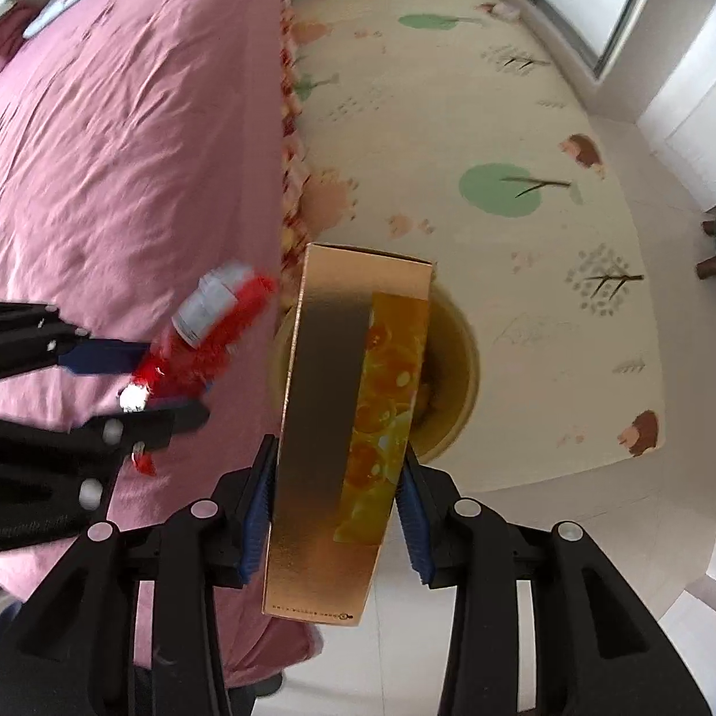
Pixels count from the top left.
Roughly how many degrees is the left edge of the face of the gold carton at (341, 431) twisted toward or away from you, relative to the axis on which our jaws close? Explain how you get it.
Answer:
Normal (right, down, forward): x=0.01, y=0.06, z=-1.00
Line between the fingertips: x=1.00, y=0.00, z=0.07
Result: 4° away
